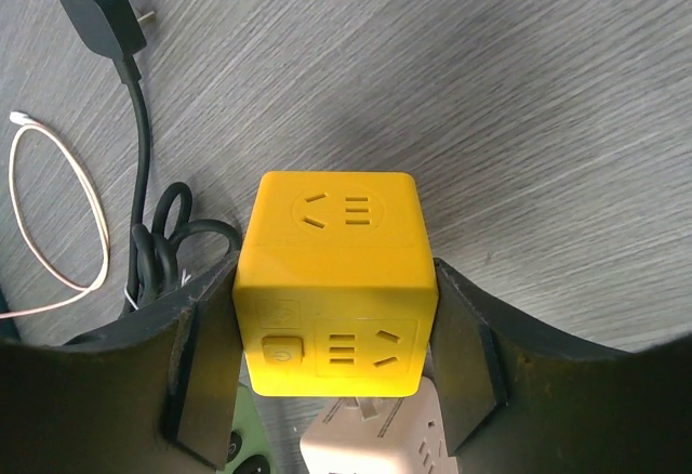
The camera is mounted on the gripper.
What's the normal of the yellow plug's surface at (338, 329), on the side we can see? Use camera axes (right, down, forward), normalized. [-0.01, 0.58, -0.82]
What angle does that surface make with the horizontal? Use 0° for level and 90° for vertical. 31°.
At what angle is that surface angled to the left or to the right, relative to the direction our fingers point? 0°.
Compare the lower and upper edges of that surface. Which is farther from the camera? Lower.
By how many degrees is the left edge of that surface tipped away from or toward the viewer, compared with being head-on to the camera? 2° away.
